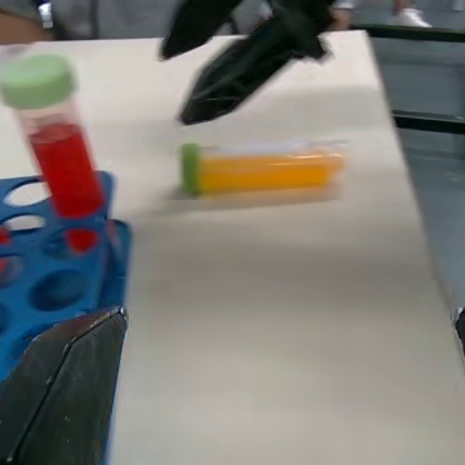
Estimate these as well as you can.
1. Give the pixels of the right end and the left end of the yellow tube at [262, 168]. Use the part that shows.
[343, 164] and [182, 172]
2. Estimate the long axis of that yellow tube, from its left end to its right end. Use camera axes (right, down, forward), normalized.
(1.00, -0.06, 0.04)
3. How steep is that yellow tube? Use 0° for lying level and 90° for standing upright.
4°
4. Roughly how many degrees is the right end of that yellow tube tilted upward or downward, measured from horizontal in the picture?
3° upward
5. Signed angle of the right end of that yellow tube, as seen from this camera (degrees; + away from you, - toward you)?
6
